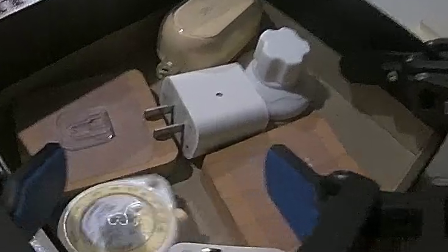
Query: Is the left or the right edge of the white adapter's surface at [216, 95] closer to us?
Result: left
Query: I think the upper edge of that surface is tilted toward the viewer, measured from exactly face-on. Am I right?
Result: no
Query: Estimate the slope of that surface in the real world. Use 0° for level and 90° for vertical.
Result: 6 degrees
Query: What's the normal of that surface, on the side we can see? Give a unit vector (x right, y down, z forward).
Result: (0.25, -0.60, -0.76)
